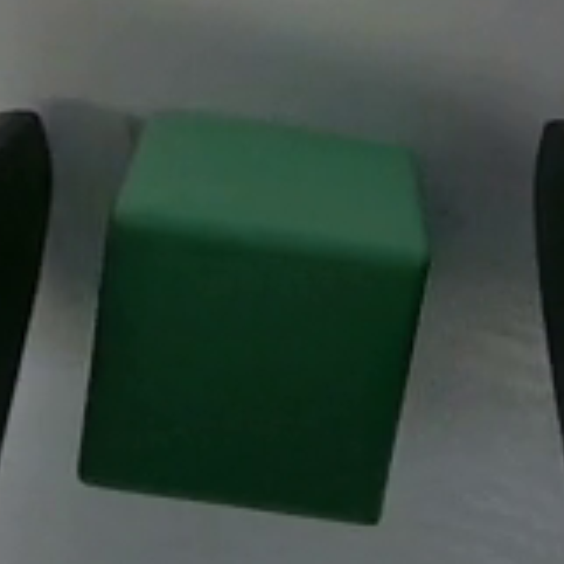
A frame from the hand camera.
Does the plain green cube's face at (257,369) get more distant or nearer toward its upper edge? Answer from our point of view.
Nearer.

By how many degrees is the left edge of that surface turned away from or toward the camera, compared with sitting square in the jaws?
Toward by 2 degrees.

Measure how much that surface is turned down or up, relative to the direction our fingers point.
Up by 38 degrees.

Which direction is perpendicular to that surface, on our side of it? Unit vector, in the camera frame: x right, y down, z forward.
x=-0.02, y=0.42, z=-0.91

